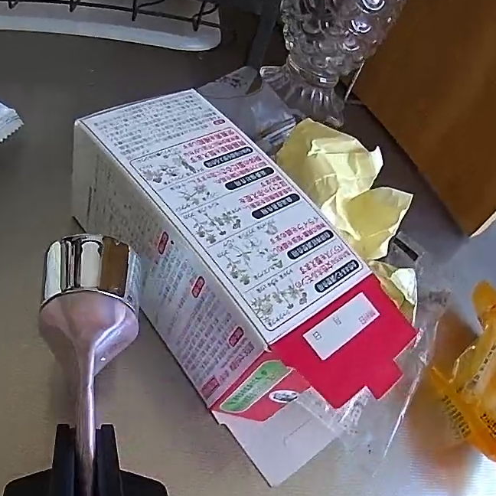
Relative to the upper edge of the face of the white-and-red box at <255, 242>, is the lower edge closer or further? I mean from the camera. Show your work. Normal (right, down, forward): x=0.31, y=-0.58, z=-0.75
Result: closer
